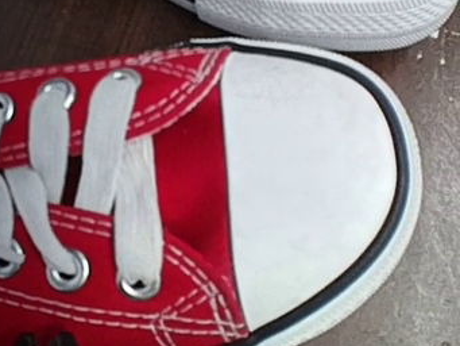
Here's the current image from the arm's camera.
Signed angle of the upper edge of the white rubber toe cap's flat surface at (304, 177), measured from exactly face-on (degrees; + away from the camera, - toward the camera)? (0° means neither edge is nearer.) 9
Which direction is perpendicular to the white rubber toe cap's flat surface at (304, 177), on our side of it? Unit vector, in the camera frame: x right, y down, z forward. [-0.06, -0.16, -0.98]
